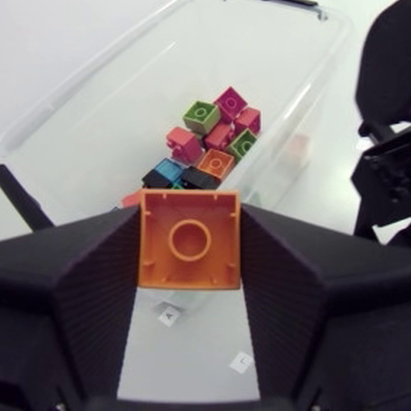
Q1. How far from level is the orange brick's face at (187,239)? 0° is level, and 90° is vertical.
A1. 28 degrees

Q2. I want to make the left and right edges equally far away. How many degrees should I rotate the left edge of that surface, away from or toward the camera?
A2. turn it toward the camera by 3 degrees

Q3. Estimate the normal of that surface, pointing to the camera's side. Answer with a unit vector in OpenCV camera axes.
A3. (0.00, -0.06, -1.00)

